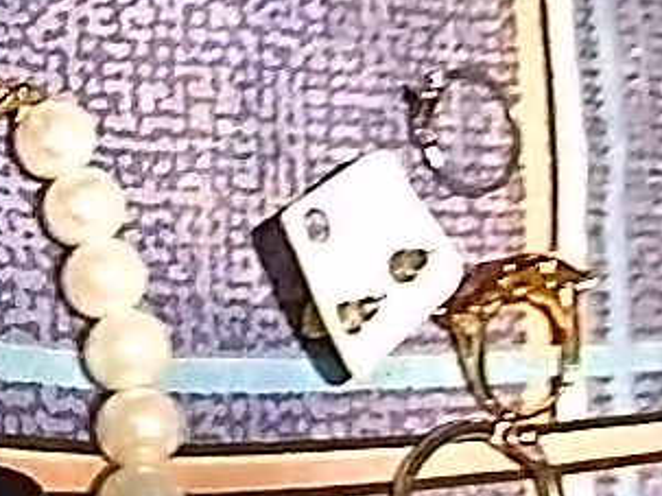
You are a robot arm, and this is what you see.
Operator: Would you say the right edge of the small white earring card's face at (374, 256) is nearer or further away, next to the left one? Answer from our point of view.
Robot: further away
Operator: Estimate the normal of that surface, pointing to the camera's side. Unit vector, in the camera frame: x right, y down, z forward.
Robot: x=0.49, y=-0.21, z=-0.85
